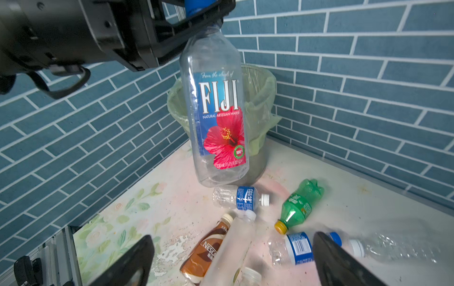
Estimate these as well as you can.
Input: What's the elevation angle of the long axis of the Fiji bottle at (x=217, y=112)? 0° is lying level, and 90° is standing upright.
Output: 60°
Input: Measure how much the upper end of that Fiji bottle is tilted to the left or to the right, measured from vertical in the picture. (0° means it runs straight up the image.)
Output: 6° left
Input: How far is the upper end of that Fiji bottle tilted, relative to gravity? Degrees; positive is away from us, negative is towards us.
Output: 28
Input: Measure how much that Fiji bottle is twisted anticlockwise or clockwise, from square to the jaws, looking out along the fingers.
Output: 5° anticlockwise
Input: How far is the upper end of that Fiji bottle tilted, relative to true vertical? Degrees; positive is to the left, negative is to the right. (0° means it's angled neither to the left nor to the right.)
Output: -13
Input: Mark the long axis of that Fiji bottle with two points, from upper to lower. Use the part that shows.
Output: (x=208, y=23) and (x=224, y=185)
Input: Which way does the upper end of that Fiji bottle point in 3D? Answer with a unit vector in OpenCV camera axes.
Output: x=-0.09, y=-0.97, z=-0.23
